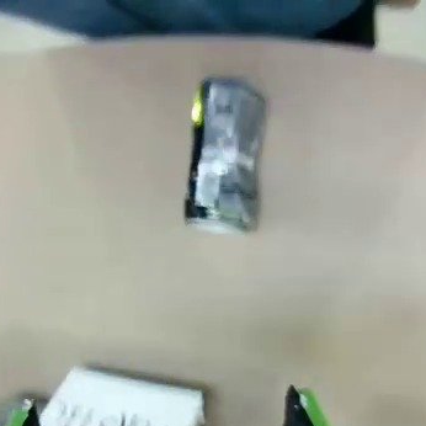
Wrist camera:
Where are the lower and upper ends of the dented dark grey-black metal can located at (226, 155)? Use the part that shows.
(219, 232) and (231, 78)
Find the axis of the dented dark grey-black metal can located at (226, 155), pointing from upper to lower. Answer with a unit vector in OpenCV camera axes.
x=-0.09, y=0.99, z=-0.08
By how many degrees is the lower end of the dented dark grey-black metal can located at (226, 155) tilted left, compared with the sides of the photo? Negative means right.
4
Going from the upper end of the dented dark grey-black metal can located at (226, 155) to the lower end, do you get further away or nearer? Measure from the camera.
Nearer
